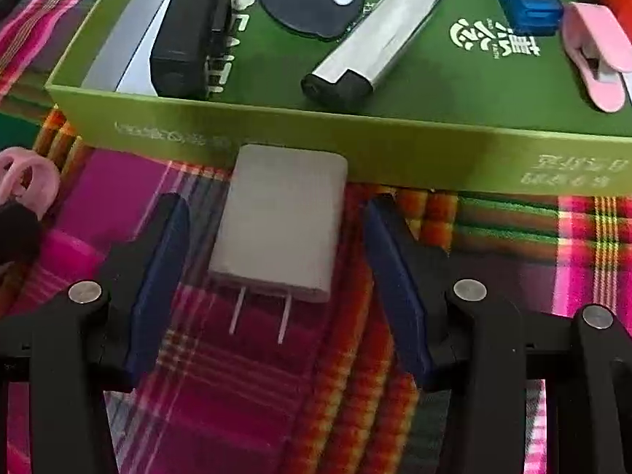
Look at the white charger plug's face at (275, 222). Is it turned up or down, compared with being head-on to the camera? Up.
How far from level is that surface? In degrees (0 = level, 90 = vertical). 3°.
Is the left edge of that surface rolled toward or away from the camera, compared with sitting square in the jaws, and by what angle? Away by 7°.
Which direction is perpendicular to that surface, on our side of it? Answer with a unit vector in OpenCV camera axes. x=-0.03, y=-0.30, z=-0.95
